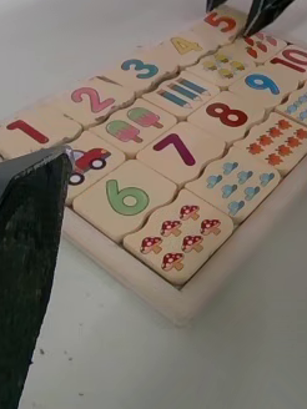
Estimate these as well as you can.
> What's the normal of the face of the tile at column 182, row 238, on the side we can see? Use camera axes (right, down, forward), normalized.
x=0.03, y=-0.65, z=-0.76
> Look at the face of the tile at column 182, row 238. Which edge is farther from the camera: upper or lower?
the upper edge
